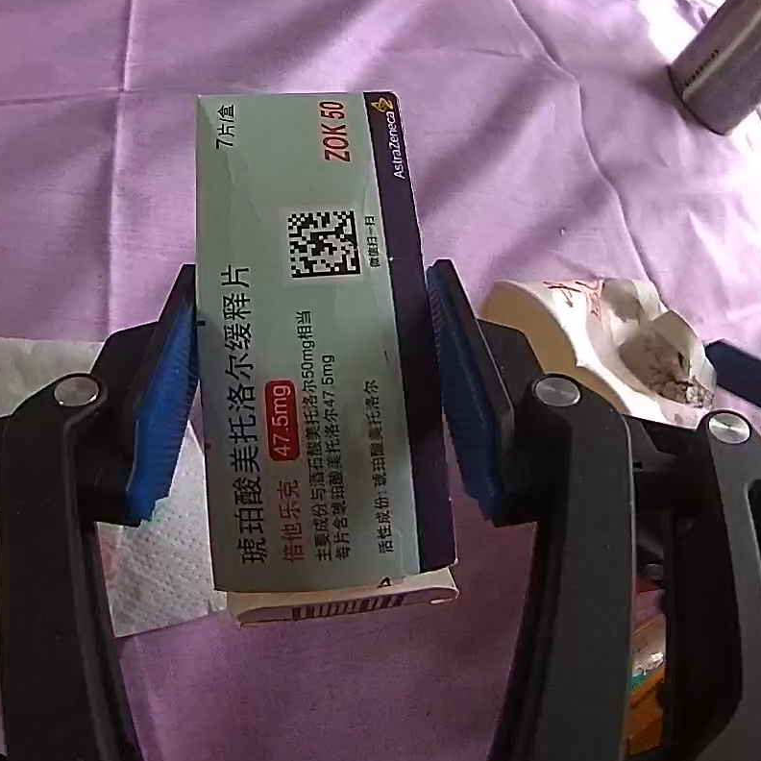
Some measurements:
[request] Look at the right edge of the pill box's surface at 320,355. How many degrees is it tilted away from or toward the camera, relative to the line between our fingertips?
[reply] away by 3 degrees
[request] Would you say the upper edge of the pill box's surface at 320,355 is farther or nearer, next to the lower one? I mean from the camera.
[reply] farther
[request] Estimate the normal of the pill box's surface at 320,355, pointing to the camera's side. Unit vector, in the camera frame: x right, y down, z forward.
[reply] x=0.16, y=-0.12, z=-0.98
